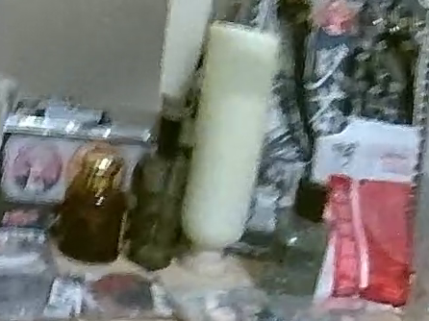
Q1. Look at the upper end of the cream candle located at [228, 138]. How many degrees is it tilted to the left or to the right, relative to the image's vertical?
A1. Right by 10 deg.

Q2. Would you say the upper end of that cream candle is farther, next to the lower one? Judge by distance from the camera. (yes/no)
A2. No.

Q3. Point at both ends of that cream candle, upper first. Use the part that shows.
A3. [245, 26] and [207, 251]

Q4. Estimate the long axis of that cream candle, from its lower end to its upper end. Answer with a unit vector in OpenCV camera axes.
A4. x=0.19, y=-0.96, z=-0.23

